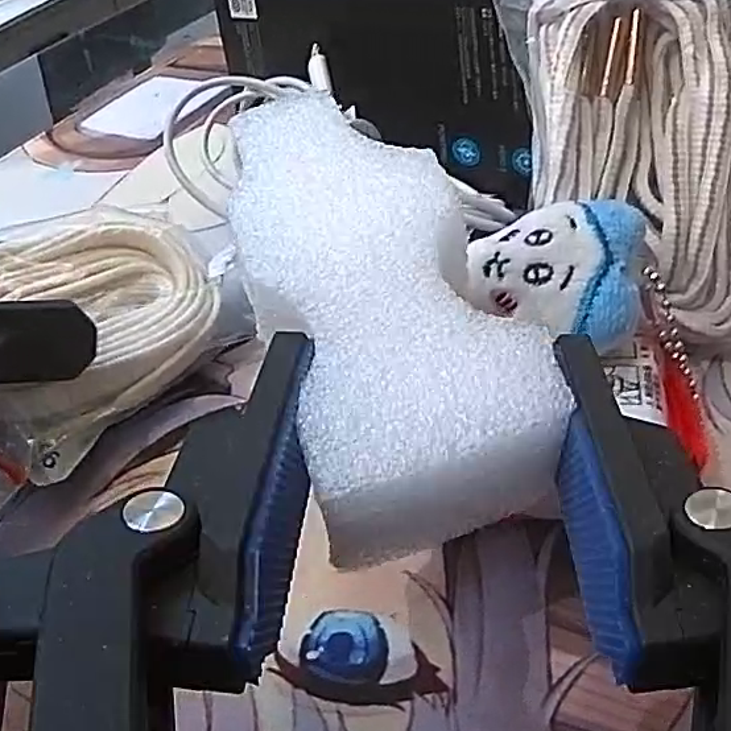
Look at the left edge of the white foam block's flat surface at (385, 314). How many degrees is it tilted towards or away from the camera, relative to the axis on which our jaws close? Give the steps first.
Normal (right, down, forward): (-0.15, -0.61, -0.78)
Line between the fingertips: (1.00, 0.01, -0.08)
Result: Away by 6 deg.
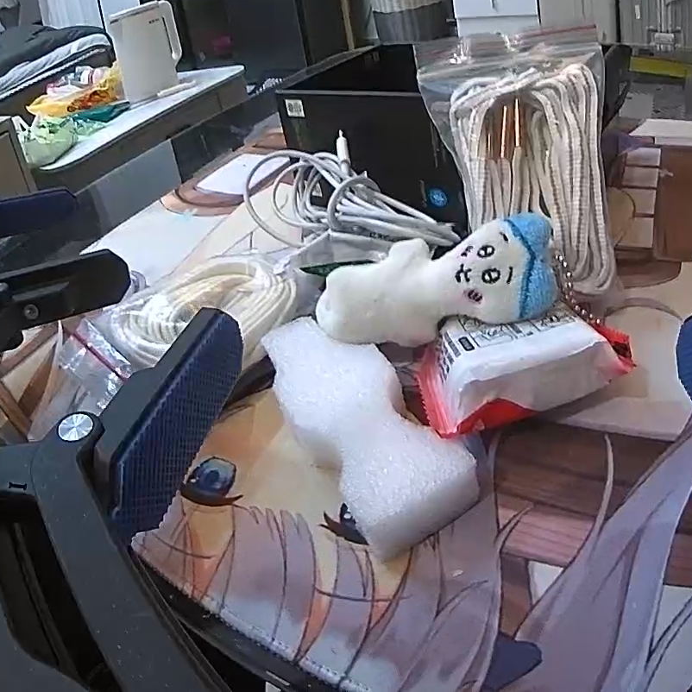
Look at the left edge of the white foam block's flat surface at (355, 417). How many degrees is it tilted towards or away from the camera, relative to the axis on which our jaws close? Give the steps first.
Normal (right, down, forward): (-0.30, -0.69, -0.66)
Line between the fingertips: (0.98, 0.04, -0.21)
Result: Away by 11 deg.
